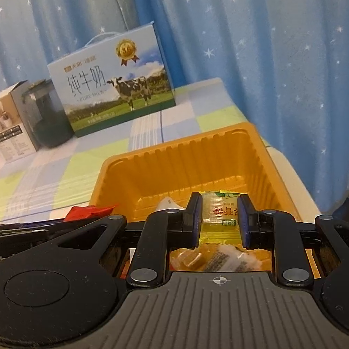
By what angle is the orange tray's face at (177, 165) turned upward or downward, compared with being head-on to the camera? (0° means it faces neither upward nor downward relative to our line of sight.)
down by 20 deg
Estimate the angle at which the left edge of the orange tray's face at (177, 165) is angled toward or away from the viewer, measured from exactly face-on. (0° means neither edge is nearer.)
away by 5 deg
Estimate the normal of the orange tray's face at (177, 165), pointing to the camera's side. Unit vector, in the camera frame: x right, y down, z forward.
x=-0.09, y=0.38, z=-0.92
